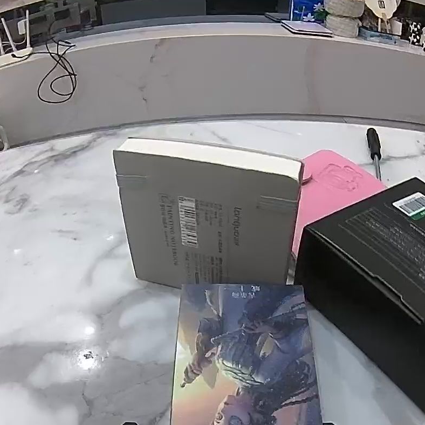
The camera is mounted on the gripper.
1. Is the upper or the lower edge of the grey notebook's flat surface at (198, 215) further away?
lower
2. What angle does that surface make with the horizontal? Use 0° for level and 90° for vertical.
88 degrees
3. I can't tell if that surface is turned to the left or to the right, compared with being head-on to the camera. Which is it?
left
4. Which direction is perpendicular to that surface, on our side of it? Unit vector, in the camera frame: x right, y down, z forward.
x=-0.37, y=0.54, z=-0.75
